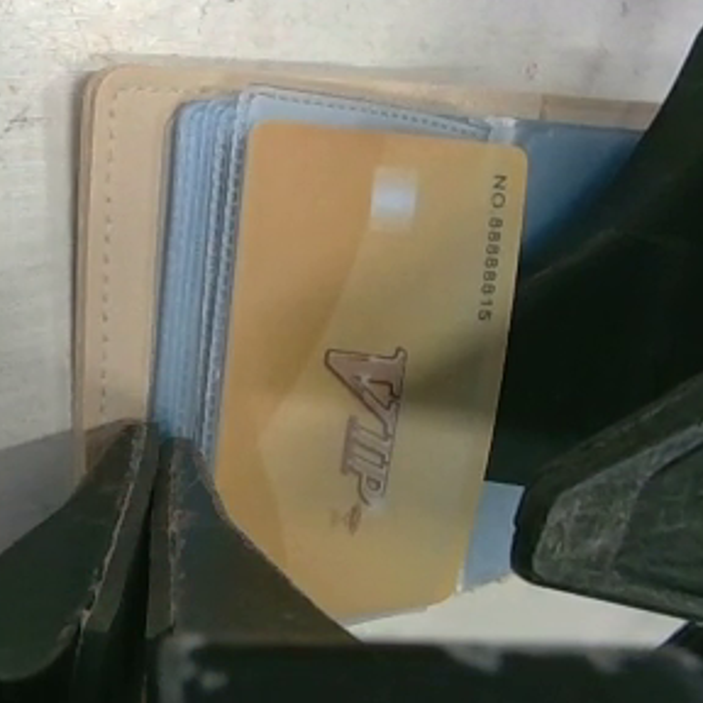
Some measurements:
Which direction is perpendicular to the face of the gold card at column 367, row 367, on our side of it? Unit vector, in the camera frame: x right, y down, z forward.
[0.53, 0.24, -0.81]
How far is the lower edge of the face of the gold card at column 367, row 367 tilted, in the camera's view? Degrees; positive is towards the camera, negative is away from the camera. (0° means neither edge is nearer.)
-18
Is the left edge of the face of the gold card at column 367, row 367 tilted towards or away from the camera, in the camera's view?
towards
